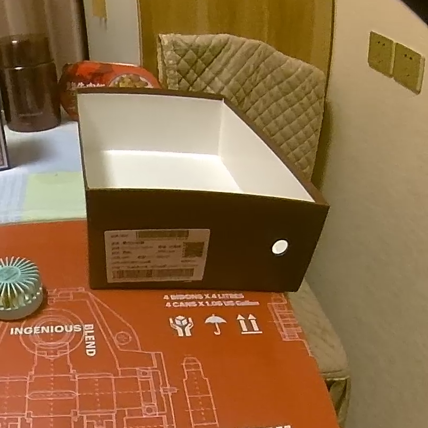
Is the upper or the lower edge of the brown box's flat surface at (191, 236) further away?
the lower edge
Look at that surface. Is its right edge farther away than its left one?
yes
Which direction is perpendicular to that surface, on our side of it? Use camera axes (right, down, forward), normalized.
x=0.27, y=0.55, z=-0.79
